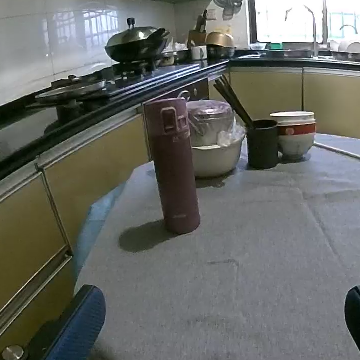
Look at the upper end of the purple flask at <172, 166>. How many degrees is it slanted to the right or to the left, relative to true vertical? 1 degree left
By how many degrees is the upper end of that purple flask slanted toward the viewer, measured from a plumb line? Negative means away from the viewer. 1
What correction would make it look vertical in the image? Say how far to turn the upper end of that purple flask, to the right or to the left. turn it 10 degrees right
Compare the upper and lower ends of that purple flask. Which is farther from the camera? lower
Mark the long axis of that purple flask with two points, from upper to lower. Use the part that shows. <162, 98> and <185, 233>
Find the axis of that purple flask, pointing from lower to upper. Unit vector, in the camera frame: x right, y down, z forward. [-0.15, -0.88, -0.45]
